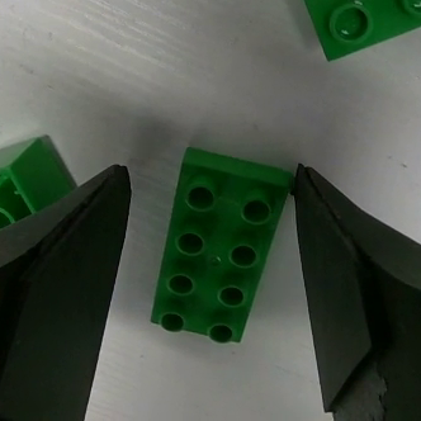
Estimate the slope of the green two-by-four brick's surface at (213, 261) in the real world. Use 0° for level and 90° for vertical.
2 deg.

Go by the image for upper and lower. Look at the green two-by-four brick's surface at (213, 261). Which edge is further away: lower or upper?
Lower.

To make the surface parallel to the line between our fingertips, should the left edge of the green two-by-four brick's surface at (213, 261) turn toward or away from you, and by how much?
Turn it 5 deg toward me.

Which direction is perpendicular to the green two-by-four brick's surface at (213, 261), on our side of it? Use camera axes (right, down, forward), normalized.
x=-0.12, y=0.53, z=-0.84

